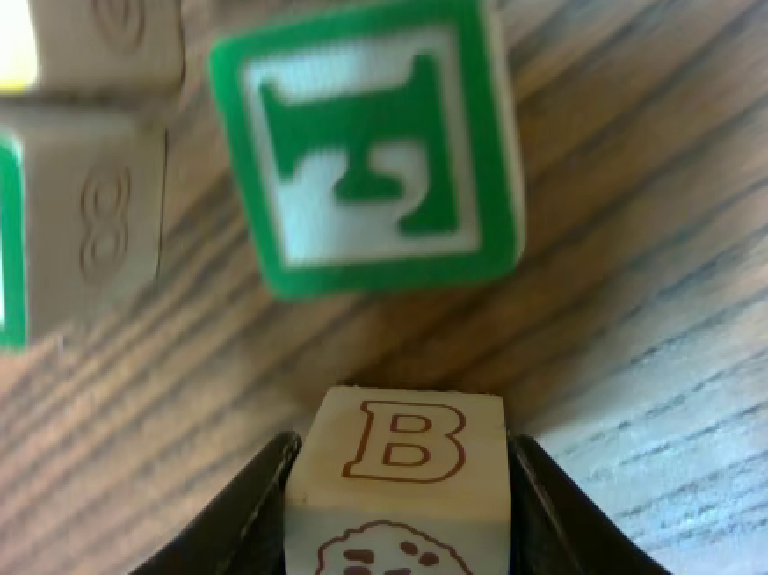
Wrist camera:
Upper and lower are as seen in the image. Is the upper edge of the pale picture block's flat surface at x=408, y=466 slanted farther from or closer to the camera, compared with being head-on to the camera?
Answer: farther from the camera
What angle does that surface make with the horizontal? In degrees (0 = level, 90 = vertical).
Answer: 90 deg
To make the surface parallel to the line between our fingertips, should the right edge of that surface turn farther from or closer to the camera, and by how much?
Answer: turn it 1 deg closer to the camera
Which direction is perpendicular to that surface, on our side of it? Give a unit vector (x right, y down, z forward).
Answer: [0.02, -0.93, -0.36]
